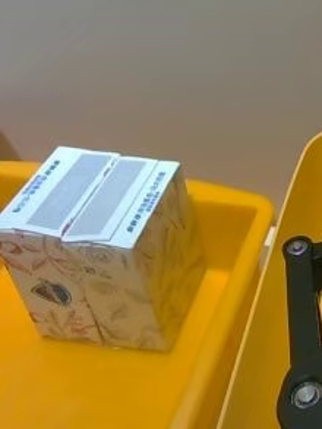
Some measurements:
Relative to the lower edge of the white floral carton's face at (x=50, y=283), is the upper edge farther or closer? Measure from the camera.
closer
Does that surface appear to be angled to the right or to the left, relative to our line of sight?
left
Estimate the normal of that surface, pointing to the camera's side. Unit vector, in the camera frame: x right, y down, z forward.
[-0.41, 0.72, -0.56]
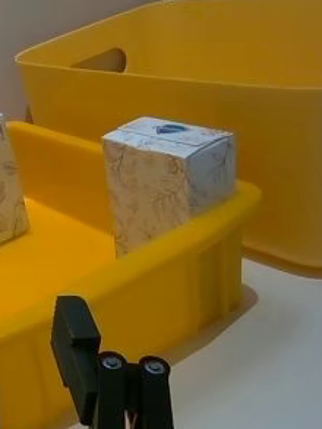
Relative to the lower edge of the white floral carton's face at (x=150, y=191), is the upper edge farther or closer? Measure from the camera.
closer
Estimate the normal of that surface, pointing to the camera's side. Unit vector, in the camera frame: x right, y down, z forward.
[-0.68, 0.41, -0.62]
